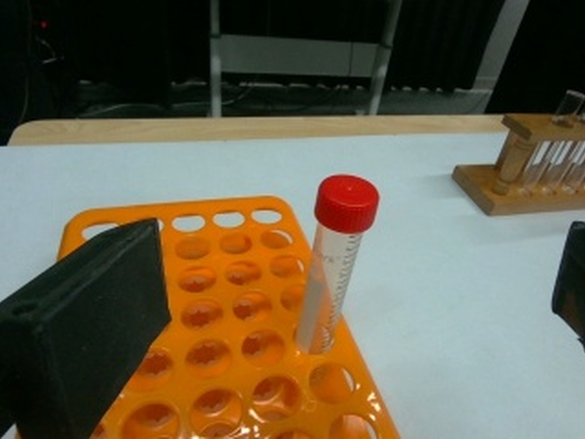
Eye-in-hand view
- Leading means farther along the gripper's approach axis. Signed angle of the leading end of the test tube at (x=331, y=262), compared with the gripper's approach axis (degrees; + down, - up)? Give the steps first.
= Ends: lower (x=311, y=353); upper (x=350, y=175)
Axis, upper to lower (right, down, forward): x=-0.11, y=0.82, z=0.57
Fingers: x=0.07, y=-0.30, z=0.95
Result: 73
